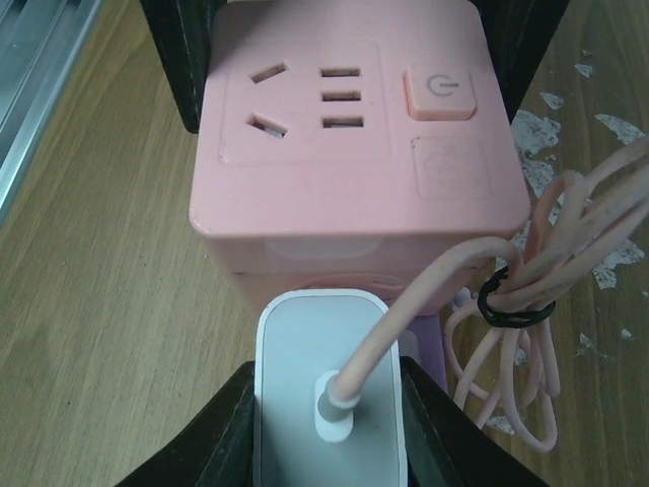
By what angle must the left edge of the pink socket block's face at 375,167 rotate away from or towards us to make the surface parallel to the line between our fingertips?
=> 0 deg
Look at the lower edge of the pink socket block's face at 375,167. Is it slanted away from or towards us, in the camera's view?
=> towards
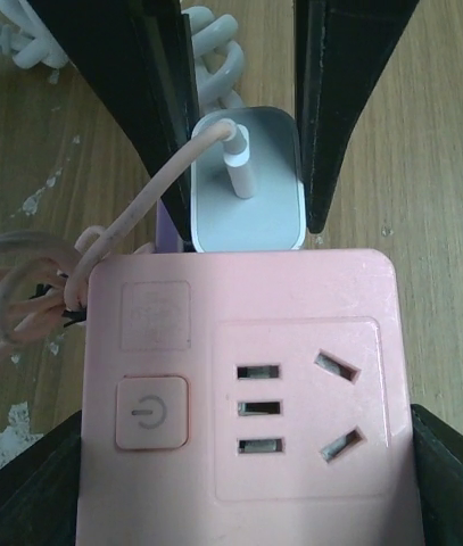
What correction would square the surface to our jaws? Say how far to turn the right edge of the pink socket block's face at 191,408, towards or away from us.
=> 0 deg
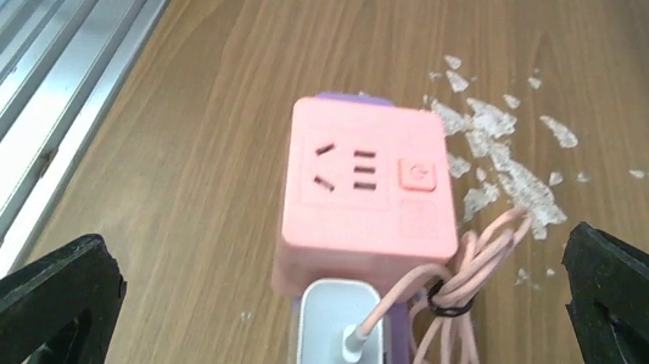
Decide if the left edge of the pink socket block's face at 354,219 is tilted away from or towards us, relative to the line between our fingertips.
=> towards
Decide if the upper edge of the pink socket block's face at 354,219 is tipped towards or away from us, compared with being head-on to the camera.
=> away
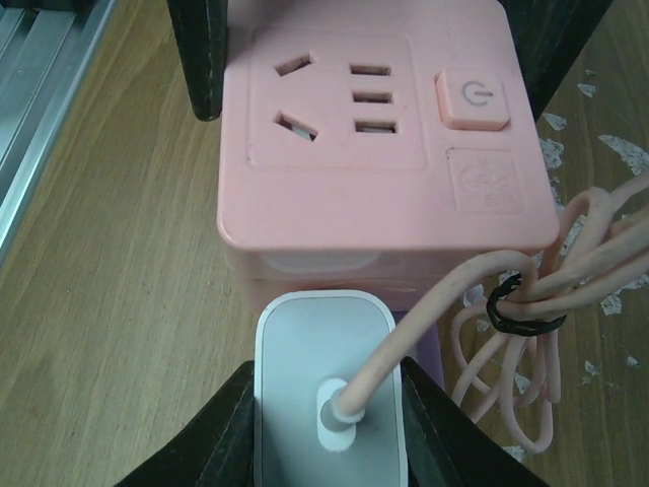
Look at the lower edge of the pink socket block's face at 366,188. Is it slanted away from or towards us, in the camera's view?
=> towards
